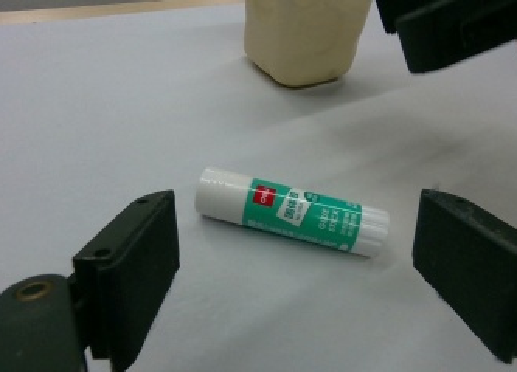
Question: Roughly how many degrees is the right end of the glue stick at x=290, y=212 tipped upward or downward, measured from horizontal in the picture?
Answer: Down by 14 degrees.

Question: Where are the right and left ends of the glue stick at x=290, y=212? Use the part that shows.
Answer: x=386, y=237 and x=198, y=188

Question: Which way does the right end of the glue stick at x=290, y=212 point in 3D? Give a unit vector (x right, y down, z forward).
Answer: [0.96, 0.25, -0.10]

